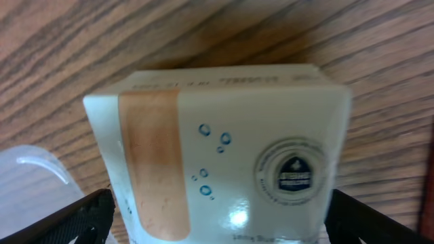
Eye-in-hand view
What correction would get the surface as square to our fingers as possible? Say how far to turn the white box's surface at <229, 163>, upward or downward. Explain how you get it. Normal (right, down, forward): x=-0.12, y=0.33, z=-0.94
Fingers: x=0.00, y=-0.42, z=0.91
Result: Turn it down by 5 deg
